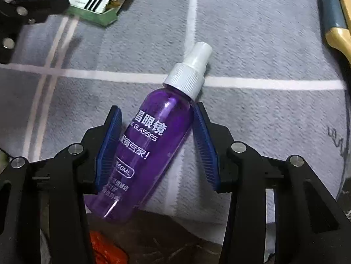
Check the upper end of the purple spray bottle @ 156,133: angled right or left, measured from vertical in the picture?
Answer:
right
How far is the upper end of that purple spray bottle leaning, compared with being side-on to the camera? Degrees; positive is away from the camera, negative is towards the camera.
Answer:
5
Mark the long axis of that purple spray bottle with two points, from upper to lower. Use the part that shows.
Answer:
204,42 and 103,219
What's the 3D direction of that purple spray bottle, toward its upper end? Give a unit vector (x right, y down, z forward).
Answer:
x=0.46, y=-0.88, z=0.12
